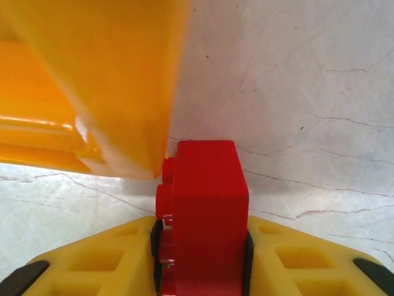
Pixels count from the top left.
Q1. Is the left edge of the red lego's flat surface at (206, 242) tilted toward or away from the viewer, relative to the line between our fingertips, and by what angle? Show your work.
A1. Normal (right, down, forward): (0.03, 0.43, -0.90)
Line between the fingertips: (1.00, -0.01, 0.00)
Result: toward the viewer by 2°

